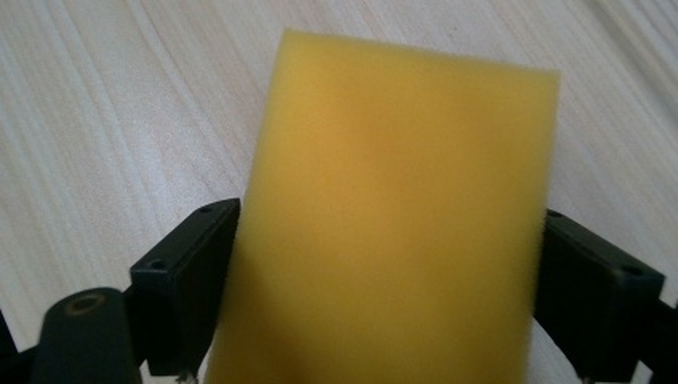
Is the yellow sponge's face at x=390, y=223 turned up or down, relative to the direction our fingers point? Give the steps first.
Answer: Normal (right, down, forward): x=-0.03, y=-0.07, z=-1.00
Fingers: x=-0.01, y=-0.31, z=0.95
Result: up
